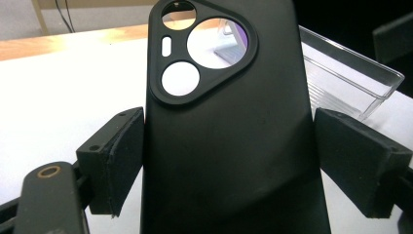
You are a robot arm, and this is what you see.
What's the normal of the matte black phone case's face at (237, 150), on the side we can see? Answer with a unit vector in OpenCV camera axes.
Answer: x=-0.05, y=-0.21, z=-0.98
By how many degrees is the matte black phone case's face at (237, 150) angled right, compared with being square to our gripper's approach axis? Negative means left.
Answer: -3
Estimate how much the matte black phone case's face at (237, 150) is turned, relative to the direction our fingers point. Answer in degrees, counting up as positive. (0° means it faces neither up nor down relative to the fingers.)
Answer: 29
